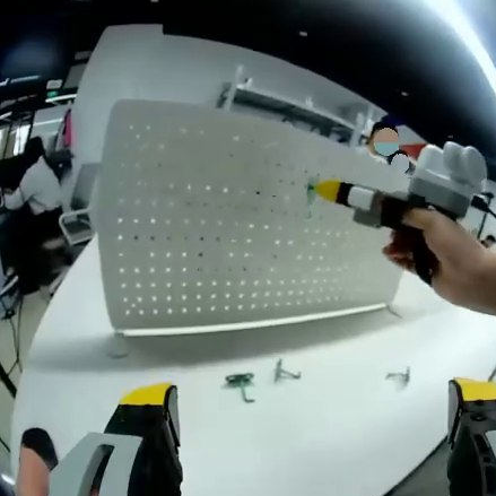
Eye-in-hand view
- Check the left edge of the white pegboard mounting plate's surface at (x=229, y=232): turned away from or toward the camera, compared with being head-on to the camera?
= toward the camera
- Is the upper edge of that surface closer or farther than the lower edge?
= closer
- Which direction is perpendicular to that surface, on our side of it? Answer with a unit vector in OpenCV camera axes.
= (0.30, 0.36, -0.88)
